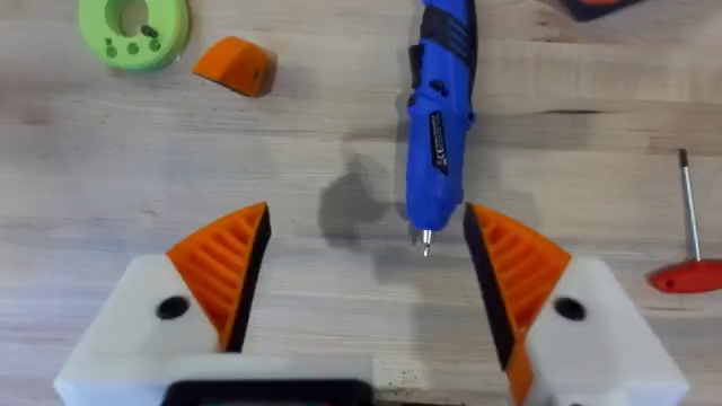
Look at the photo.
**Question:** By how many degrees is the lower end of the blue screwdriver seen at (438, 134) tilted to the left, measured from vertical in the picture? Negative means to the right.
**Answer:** 5

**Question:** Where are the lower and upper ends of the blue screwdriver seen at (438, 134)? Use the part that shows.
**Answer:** (427, 255) and (450, 0)

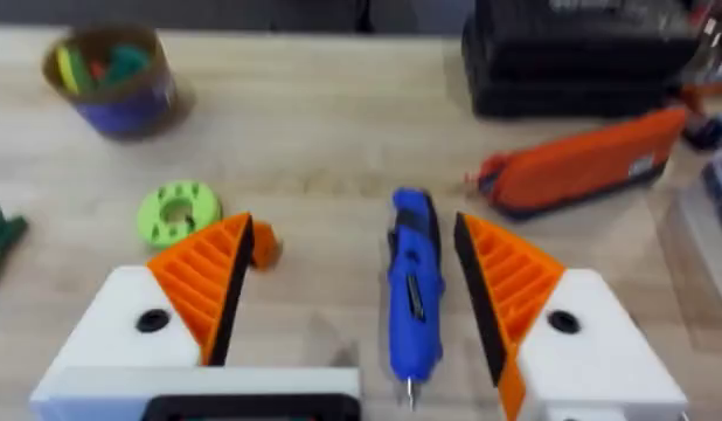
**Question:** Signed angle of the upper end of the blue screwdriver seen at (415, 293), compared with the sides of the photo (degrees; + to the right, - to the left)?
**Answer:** 1

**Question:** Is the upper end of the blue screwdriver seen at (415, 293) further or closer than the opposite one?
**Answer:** Further

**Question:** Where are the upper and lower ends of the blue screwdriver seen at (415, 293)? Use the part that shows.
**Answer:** (416, 188) and (414, 408)

